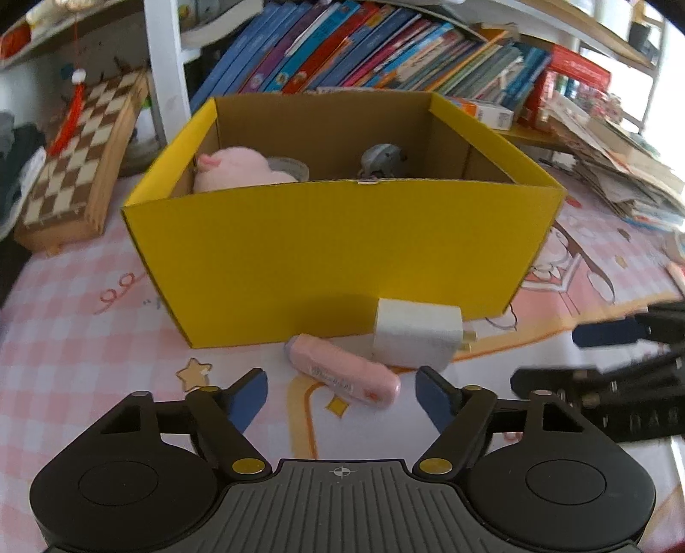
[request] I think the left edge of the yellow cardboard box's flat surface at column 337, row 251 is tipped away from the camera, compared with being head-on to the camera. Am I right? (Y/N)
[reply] N
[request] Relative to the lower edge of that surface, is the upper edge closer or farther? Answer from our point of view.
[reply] Closer.
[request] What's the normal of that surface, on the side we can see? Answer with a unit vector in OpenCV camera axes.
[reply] x=0.15, y=0.71, z=-0.69
